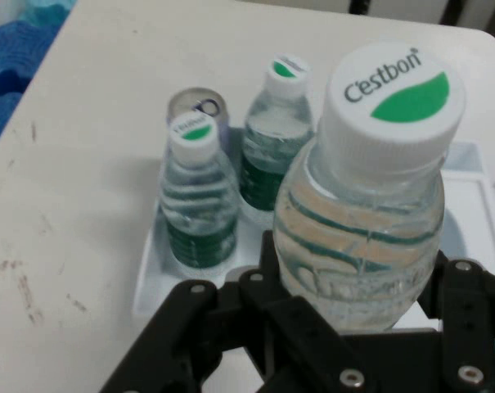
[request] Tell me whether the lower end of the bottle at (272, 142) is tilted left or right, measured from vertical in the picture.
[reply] left
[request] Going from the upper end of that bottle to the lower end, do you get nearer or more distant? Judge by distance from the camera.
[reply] more distant
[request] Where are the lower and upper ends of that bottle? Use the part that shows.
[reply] (250, 224) and (296, 57)
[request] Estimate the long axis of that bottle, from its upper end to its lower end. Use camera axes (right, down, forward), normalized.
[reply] x=-0.16, y=0.64, z=0.75
